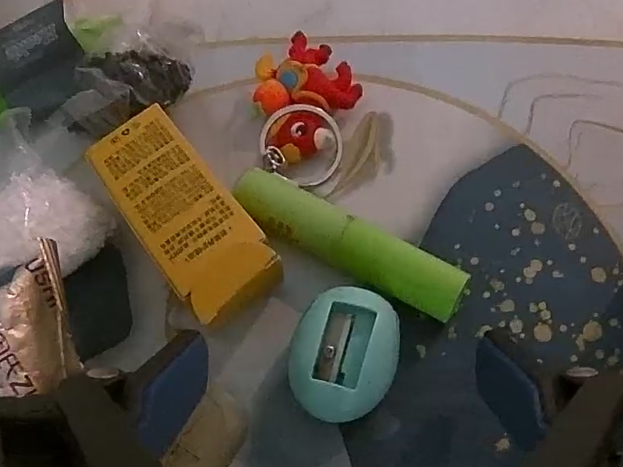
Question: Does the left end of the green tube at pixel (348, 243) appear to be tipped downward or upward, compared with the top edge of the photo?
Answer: Upward.

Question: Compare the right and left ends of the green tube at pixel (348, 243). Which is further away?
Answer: The left end.

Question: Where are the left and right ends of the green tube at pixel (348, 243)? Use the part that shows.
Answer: (236, 182) and (459, 302)

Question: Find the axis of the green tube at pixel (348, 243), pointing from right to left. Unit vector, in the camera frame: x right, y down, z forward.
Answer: [-0.82, -0.45, 0.35]

